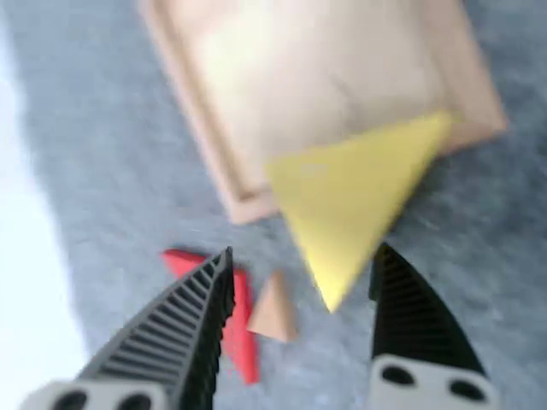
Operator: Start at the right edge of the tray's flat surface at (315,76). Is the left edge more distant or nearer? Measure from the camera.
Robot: more distant
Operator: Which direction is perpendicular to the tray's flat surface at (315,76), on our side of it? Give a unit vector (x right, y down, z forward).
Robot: (-0.66, 0.25, -0.71)
